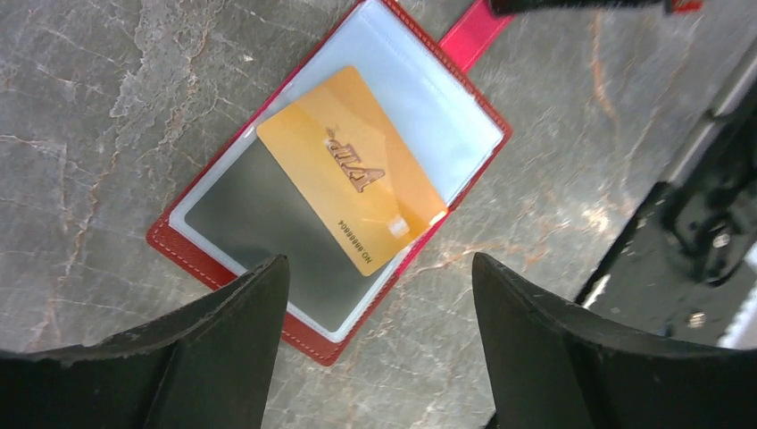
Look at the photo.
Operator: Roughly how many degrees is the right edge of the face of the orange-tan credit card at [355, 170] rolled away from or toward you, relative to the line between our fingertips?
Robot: 15 degrees away
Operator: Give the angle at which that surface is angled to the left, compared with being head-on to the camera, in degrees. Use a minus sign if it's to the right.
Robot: -11
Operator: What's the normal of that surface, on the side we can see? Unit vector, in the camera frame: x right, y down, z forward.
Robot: [0.25, 0.07, -0.96]
